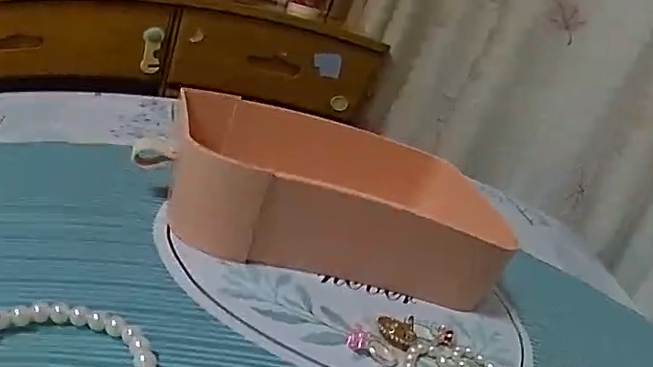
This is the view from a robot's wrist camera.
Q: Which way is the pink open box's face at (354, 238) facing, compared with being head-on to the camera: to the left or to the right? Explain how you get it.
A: Normal (right, down, forward): (0.20, 0.43, -0.88)
Result: to the right
